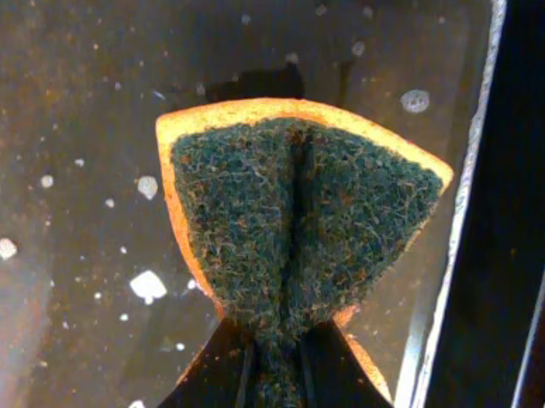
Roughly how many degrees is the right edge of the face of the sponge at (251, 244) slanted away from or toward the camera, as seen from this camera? Away by 1°
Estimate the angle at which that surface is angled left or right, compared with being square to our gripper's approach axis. Right by 5°
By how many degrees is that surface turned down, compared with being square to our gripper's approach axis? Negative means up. -43
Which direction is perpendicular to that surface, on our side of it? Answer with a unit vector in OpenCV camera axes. (0.05, -0.19, -0.98)
